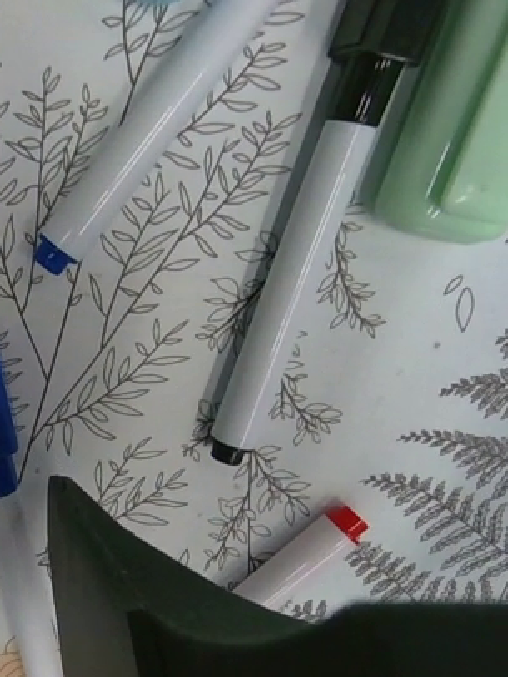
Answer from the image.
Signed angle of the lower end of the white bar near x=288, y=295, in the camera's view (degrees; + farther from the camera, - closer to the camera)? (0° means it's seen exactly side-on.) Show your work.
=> Ends: lower x=232, y=447; upper x=352, y=123
Axis, upper to lower (right, down, forward): (-0.30, 0.94, 0.17)
Result: 6
